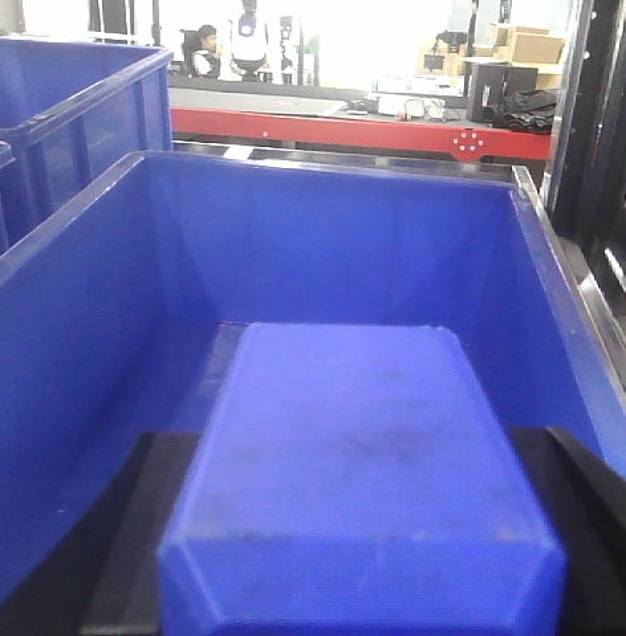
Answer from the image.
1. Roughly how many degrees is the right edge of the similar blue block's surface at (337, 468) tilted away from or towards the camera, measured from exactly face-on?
3 degrees away
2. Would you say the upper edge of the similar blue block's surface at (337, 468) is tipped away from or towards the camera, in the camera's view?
away
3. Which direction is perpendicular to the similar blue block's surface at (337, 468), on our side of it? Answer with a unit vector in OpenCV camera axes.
[0.01, -0.91, -0.41]
